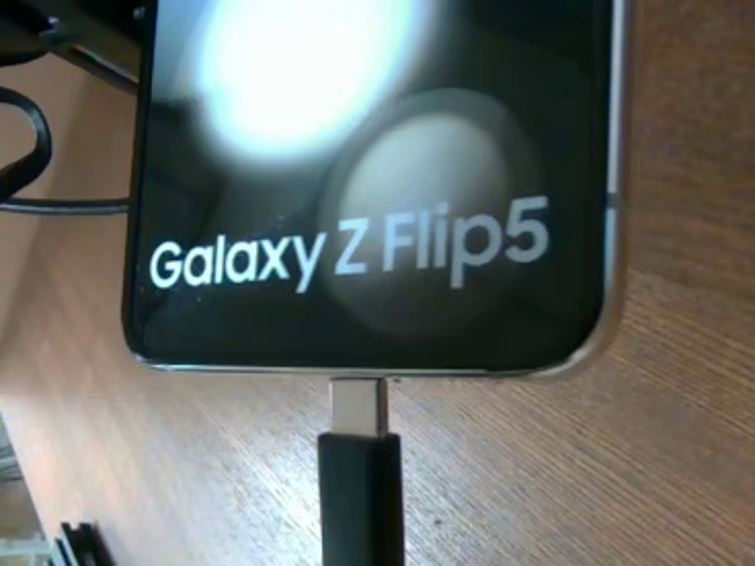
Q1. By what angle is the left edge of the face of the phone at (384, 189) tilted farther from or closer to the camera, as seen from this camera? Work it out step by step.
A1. Normal (right, down, forward): x=-0.51, y=-0.17, z=-0.84
Result: 32 degrees farther

